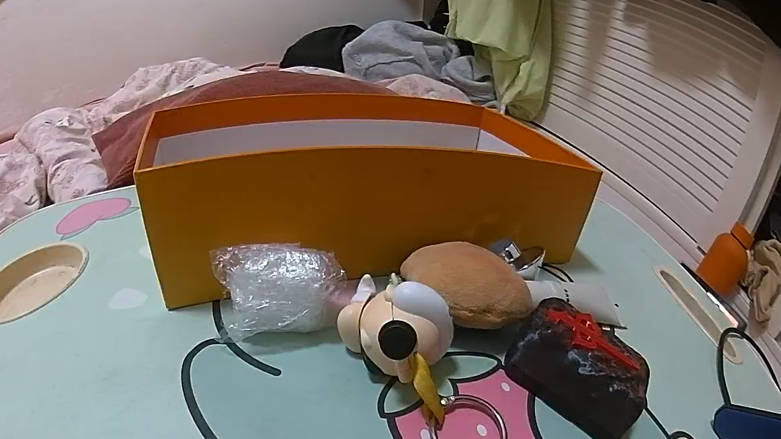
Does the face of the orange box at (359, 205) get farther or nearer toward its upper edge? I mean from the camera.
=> nearer
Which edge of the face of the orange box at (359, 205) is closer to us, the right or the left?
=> the left edge
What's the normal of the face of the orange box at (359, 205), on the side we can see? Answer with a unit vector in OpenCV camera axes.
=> x=0.40, y=0.46, z=-0.79
